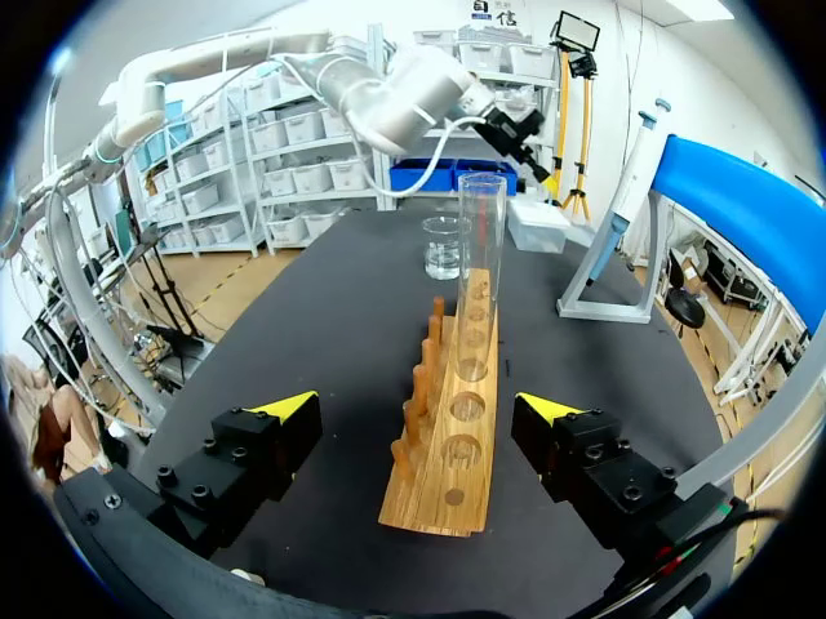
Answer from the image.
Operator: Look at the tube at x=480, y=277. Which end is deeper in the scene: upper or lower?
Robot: Lower
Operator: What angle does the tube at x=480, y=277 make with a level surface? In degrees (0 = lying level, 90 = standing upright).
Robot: 87 degrees
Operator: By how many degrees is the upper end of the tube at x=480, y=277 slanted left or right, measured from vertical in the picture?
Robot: 3 degrees right
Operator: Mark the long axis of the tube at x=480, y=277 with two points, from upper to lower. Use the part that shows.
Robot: x=483, y=173 and x=470, y=381
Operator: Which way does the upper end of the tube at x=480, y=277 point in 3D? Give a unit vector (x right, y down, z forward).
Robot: (-0.07, -0.81, -0.58)
